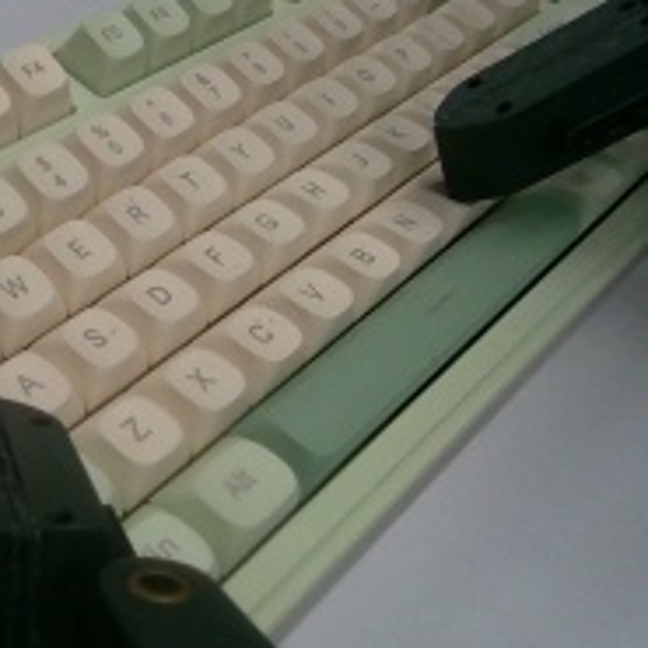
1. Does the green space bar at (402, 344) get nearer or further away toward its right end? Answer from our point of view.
Further away
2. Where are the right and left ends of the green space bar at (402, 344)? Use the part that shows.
(567, 193) and (268, 468)
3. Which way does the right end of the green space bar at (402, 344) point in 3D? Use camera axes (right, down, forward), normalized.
x=0.47, y=-0.44, z=0.76
